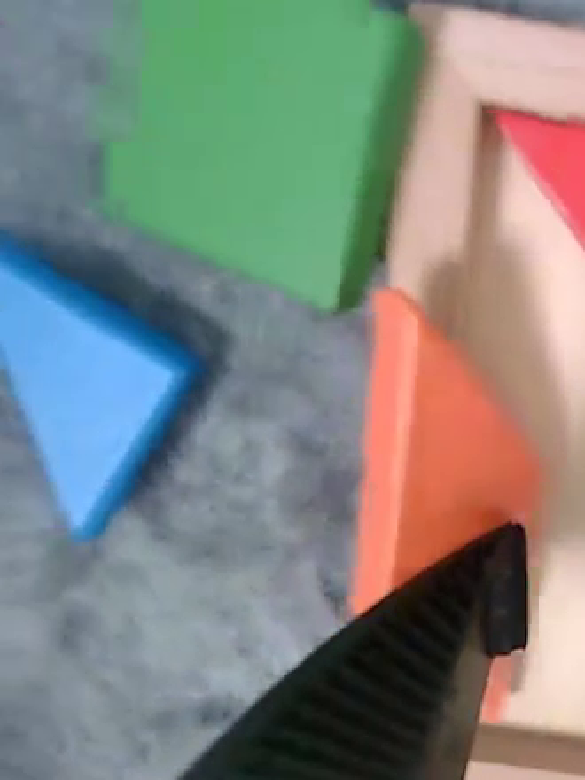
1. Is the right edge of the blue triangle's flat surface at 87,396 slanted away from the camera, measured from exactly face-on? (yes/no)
no
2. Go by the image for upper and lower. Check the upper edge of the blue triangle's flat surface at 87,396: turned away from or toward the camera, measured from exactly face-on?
toward the camera
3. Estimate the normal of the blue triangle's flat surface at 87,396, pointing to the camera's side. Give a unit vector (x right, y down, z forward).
(-0.34, 0.27, -0.90)
